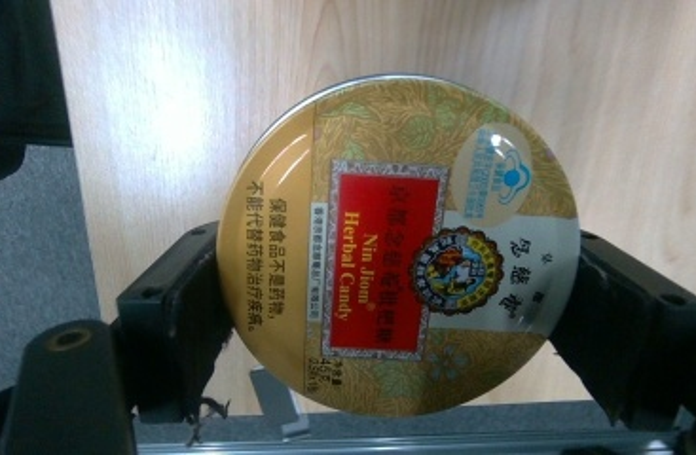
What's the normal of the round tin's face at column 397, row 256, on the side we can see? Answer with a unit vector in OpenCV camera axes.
[0.02, 0.31, -0.95]
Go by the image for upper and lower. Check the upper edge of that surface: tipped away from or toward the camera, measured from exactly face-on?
toward
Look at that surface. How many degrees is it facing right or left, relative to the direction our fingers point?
0 degrees
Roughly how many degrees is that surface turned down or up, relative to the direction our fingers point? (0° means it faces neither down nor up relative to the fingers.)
0 degrees
